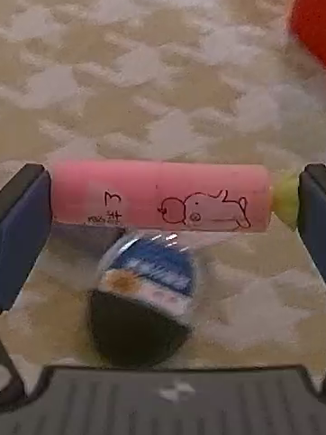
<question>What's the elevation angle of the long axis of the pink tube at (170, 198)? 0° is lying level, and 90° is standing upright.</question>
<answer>12°.</answer>
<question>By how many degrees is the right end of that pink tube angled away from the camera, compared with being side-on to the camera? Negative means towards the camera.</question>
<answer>-5</answer>
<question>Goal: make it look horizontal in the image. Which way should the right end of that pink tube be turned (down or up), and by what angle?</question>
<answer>Turn it 2° up.</answer>
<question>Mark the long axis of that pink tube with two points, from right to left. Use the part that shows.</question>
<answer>(294, 200) and (47, 191)</answer>
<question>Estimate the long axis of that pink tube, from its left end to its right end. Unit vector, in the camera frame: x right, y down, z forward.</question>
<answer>x=0.99, y=0.04, z=-0.10</answer>
